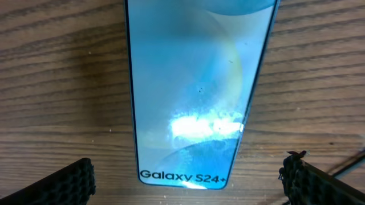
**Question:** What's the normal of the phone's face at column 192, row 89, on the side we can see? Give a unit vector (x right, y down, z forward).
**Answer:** (-0.04, 0.49, -0.87)

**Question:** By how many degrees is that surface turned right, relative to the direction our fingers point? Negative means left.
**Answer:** -2

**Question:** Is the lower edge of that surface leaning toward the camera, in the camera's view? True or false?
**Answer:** False

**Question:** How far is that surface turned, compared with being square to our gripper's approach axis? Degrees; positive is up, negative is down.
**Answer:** -3

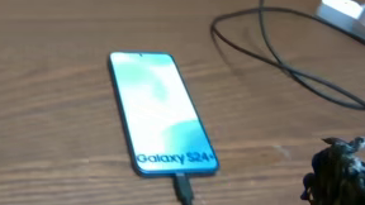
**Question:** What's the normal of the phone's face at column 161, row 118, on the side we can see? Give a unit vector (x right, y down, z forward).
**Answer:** (0.26, -0.70, -0.66)

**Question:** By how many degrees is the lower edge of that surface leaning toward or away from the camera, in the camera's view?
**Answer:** Toward by 44 degrees

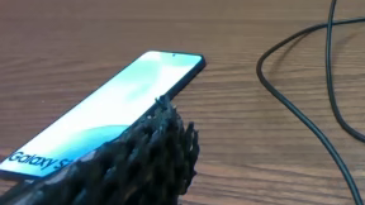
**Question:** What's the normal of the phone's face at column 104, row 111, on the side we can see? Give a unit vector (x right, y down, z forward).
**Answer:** (-0.31, -0.77, -0.57)

